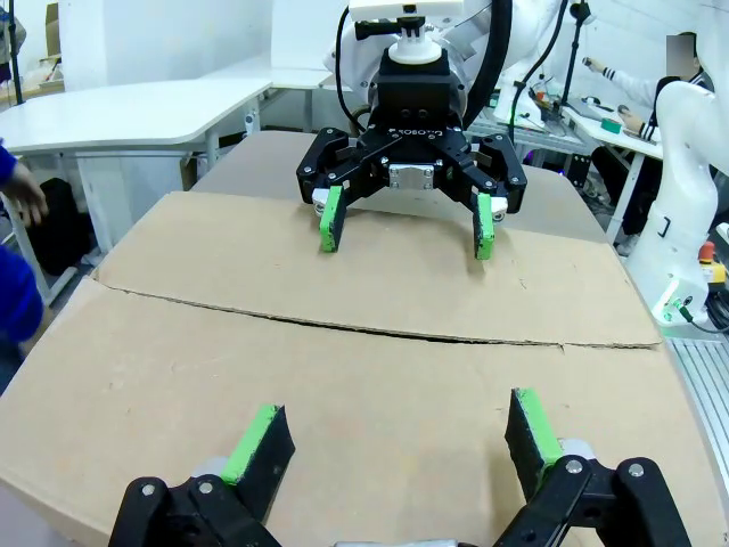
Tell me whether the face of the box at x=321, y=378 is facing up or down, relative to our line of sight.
Up.
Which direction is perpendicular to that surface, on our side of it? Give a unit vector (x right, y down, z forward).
x=0.08, y=-0.78, z=-0.62
